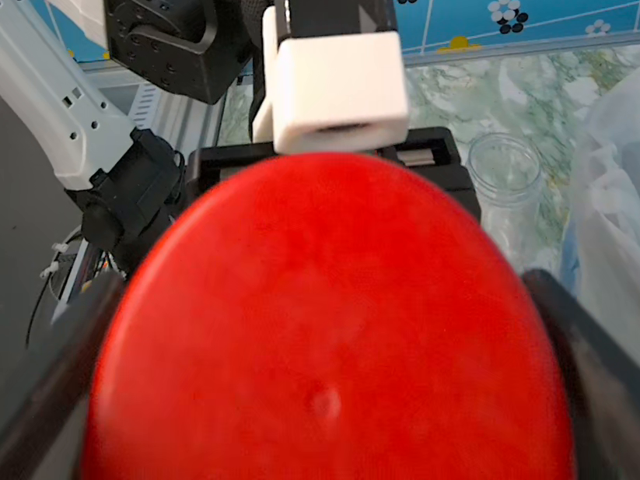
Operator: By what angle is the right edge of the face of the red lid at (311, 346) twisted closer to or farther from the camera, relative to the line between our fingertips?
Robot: 1° farther from the camera
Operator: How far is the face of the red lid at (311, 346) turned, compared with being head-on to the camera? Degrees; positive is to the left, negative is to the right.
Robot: -2
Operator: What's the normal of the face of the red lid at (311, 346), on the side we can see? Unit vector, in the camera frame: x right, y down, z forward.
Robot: [0.04, -0.17, -0.99]
